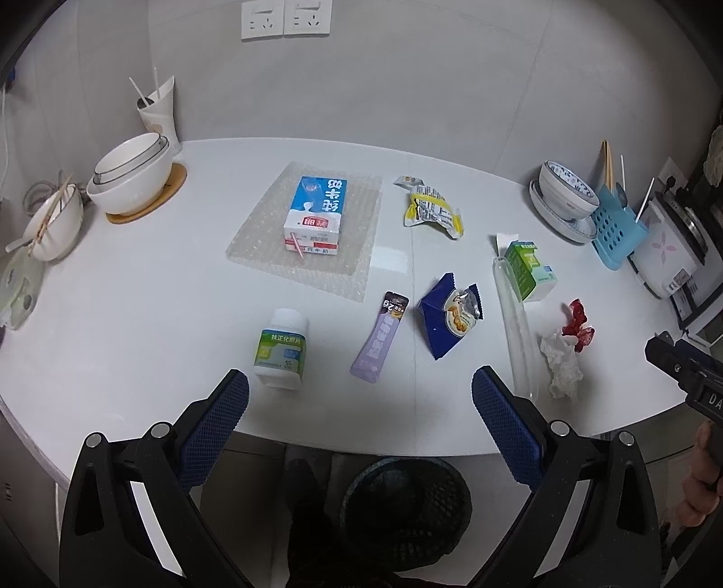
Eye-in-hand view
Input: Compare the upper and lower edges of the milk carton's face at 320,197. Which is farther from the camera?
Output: Upper
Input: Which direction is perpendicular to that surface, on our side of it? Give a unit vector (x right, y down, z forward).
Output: x=0.10, y=-0.54, z=-0.84
